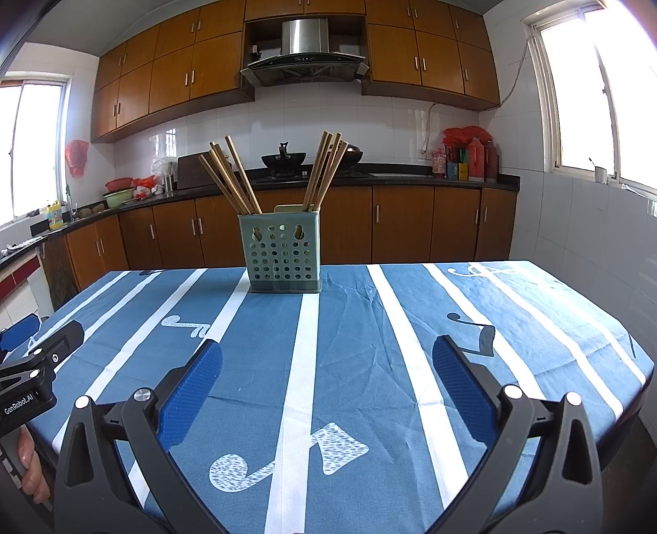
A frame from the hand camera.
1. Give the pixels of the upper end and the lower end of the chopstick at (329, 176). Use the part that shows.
(344, 141) and (314, 211)
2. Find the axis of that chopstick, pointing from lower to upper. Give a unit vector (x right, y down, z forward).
(0.36, -0.71, -0.61)
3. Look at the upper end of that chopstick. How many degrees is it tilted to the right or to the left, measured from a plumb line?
23° right
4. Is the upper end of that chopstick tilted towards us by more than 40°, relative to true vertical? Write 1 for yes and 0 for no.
0
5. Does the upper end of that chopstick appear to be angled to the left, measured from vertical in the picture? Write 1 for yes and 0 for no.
0
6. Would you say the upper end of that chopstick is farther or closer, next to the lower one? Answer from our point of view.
closer
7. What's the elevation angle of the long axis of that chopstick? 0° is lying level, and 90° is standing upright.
61°
